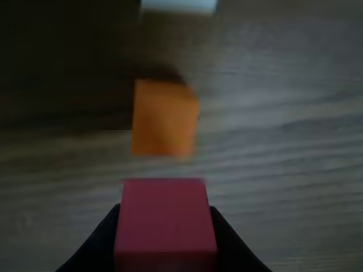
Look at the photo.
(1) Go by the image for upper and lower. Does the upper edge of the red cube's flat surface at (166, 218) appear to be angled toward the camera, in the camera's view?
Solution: no
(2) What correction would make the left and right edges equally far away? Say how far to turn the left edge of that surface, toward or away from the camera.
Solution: turn it 2 deg away from the camera
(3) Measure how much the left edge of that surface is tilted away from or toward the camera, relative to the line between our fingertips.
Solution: 3 deg toward the camera
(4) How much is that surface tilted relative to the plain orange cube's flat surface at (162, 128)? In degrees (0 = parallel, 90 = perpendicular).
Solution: 78 deg
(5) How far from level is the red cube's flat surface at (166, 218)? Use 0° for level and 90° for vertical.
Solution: 82 deg
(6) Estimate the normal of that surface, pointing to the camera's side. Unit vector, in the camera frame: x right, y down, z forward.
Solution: x=0.06, y=-0.83, z=-0.56
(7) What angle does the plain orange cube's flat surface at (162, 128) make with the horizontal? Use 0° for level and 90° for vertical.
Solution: 4 deg
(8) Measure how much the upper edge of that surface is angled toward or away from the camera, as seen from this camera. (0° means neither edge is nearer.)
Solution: 21 deg toward the camera
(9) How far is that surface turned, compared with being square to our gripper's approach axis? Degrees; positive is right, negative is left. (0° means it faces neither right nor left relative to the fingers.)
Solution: 8
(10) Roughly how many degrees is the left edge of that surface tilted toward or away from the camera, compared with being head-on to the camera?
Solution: 3 deg toward the camera
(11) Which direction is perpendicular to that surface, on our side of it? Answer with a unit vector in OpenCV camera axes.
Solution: x=0.12, y=0.38, z=-0.92
